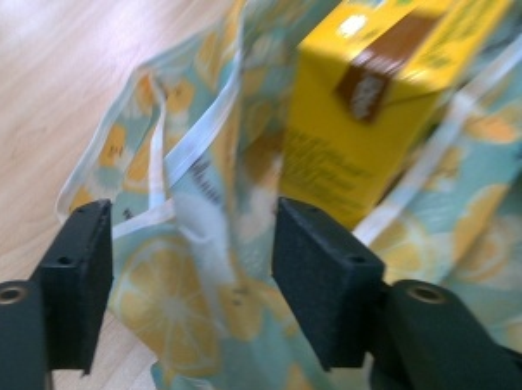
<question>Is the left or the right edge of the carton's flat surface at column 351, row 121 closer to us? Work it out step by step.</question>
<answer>Normal (right, down, forward): [-0.53, 0.69, -0.48]
Result: Right</answer>
